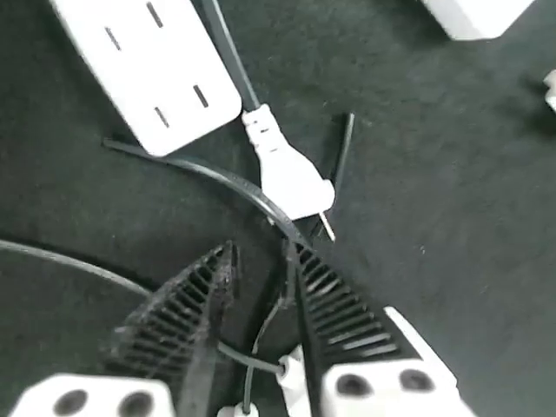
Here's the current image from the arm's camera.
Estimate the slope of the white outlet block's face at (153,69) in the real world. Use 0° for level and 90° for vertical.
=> 3°
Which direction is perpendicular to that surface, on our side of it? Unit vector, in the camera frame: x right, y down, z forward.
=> [0.25, 0.35, -0.90]
